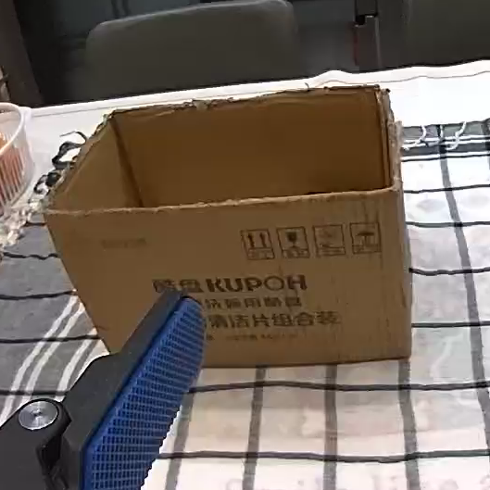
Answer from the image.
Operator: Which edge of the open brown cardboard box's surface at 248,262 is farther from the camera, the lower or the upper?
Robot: Lower.
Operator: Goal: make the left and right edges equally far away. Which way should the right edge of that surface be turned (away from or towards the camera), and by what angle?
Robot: Turn it 12 degrees away from the camera.
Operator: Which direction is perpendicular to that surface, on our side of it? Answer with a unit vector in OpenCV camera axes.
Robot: [-0.16, 0.65, -0.74]
